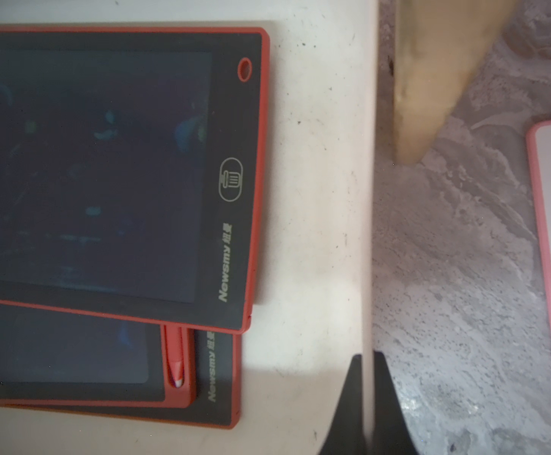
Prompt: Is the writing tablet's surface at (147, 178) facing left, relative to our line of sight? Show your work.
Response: Normal (right, down, forward): (-0.42, 0.03, -0.91)
Result: yes

